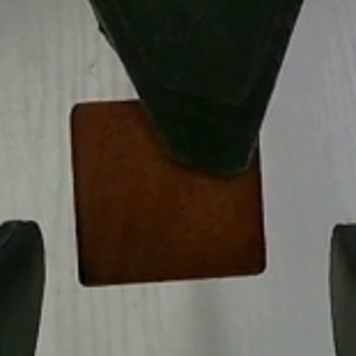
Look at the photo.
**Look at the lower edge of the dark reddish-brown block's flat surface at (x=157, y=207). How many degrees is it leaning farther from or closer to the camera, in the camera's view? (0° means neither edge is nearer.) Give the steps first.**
Normal (right, down, forward): [0.05, 0.03, -1.00]
Result: Farther by 4°

